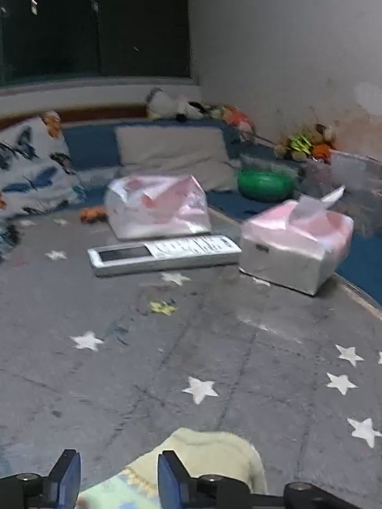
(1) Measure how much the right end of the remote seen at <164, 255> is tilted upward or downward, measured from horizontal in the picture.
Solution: up by 6°
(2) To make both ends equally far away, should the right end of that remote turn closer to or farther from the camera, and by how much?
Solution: turn it closer to the camera by 16°
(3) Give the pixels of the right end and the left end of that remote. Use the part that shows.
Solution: <240, 248> and <89, 265>
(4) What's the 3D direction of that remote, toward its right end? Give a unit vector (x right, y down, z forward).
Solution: (0.94, -0.11, 0.33)
